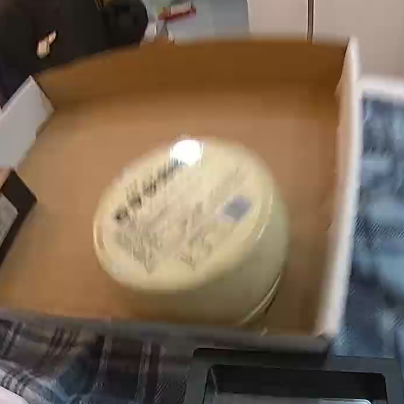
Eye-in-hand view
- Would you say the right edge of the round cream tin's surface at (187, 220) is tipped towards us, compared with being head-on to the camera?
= Yep
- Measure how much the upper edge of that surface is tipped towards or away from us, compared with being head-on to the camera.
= Away by 37 deg
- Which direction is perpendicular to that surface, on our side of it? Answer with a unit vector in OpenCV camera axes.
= x=-0.21, y=-0.63, z=-0.75
